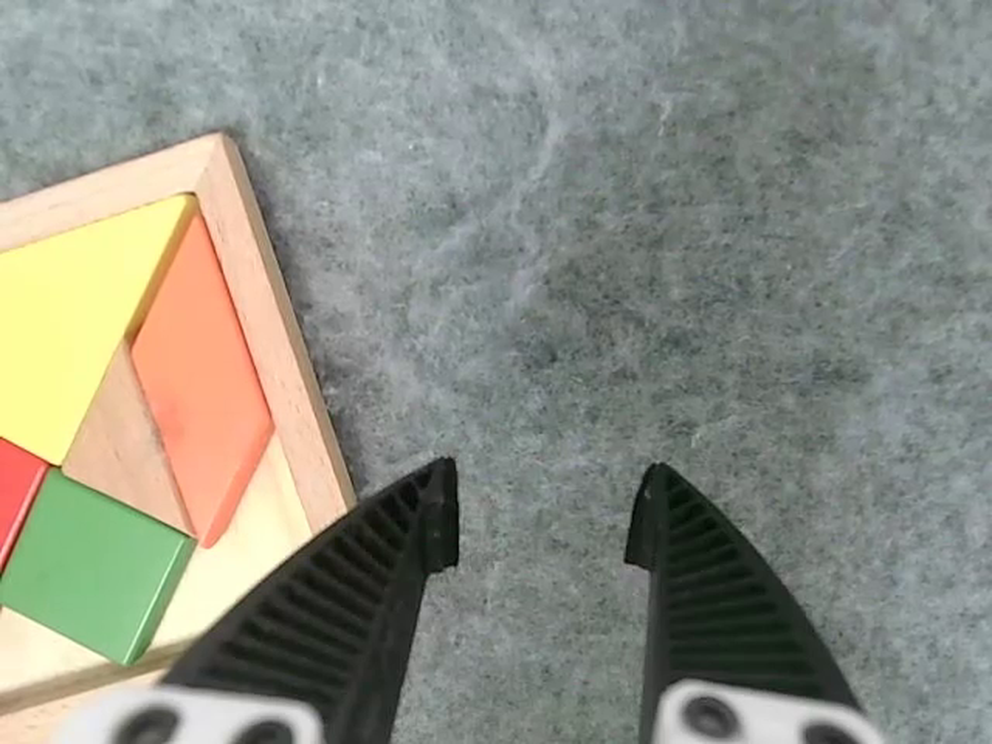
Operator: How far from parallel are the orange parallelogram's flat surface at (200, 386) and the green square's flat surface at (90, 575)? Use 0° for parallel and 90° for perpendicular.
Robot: 1°
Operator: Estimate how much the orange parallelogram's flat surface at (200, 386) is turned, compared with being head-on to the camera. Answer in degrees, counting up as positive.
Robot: -9
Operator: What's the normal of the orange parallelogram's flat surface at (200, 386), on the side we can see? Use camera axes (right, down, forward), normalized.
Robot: x=-0.02, y=0.13, z=-0.99
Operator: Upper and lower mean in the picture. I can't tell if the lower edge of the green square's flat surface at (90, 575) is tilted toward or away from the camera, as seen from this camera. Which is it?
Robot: away from the camera
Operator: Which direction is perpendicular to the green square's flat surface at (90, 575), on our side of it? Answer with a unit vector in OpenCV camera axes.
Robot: x=-0.03, y=0.10, z=-0.99
